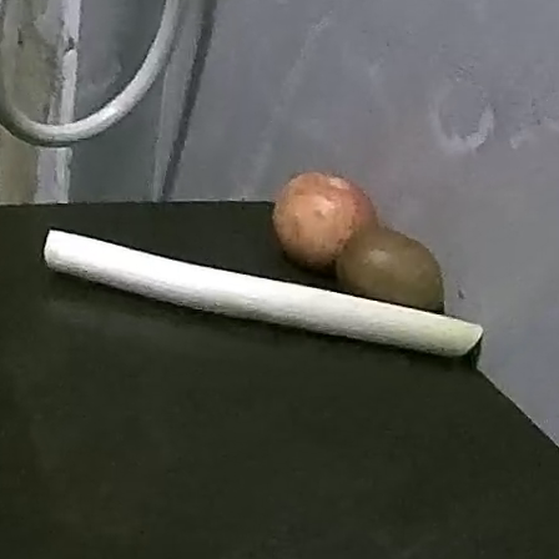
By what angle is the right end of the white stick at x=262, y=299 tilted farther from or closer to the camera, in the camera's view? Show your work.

Ends: right x=480, y=347; left x=41, y=254
Axis, left to right (right, down, forward): x=0.98, y=0.20, z=0.04
Result: farther from the camera by 2°

